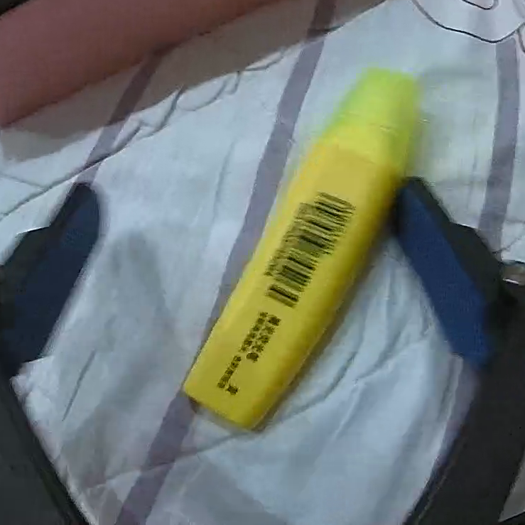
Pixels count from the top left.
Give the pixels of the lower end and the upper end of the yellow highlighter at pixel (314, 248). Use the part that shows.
(216, 414) and (395, 71)
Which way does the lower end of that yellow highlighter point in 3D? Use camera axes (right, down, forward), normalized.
x=-0.47, y=0.88, z=-0.02
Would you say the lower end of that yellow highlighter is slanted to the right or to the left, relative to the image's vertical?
Left.
